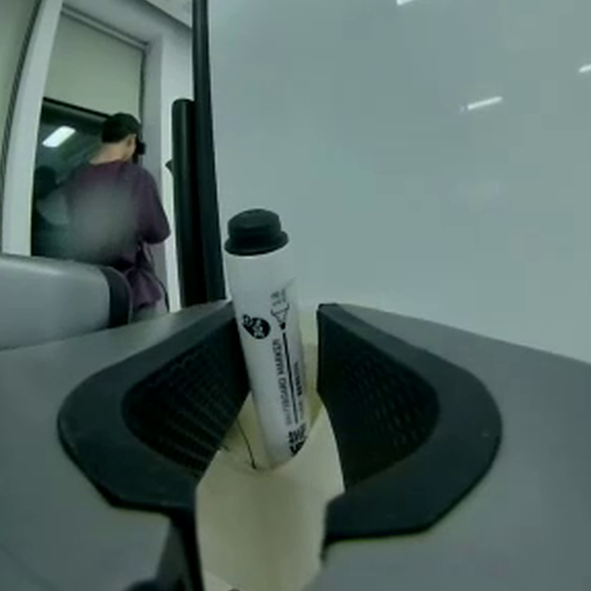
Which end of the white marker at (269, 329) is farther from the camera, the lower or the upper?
lower
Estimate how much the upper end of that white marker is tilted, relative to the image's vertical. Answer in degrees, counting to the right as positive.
-9
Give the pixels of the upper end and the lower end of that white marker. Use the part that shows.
(251, 210) and (292, 461)
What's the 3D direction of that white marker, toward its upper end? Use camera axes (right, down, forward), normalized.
(-0.10, -0.84, -0.54)
